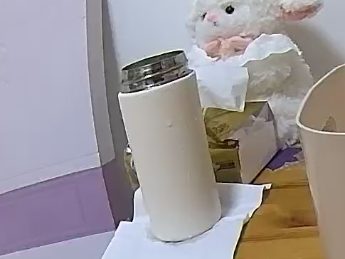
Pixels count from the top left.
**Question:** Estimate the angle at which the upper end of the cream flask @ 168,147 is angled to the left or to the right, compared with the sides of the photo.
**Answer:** 11° left.

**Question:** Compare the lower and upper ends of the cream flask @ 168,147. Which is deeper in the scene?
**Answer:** Lower.

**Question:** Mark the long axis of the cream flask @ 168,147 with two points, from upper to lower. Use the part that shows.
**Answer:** 153,56 and 188,238

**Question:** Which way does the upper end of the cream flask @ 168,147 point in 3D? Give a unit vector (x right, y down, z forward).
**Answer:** [-0.22, -0.95, -0.24]

